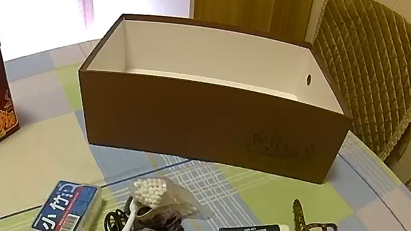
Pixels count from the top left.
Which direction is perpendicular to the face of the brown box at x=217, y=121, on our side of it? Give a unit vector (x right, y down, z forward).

[-0.06, 0.56, -0.83]

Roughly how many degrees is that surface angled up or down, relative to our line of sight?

35 deg down

